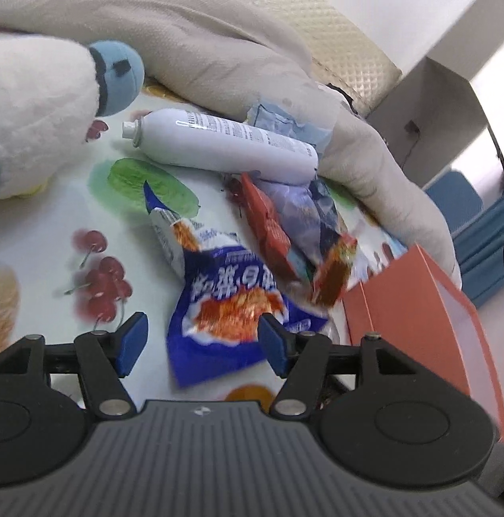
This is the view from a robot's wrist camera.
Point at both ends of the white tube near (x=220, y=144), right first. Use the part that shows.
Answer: (x=317, y=169) and (x=121, y=128)
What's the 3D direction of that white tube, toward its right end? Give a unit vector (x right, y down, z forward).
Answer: [0.84, 0.03, 0.54]
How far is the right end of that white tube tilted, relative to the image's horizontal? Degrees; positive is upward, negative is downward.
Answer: -12
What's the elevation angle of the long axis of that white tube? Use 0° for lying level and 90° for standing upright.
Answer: 10°
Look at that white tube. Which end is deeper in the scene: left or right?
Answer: The right end
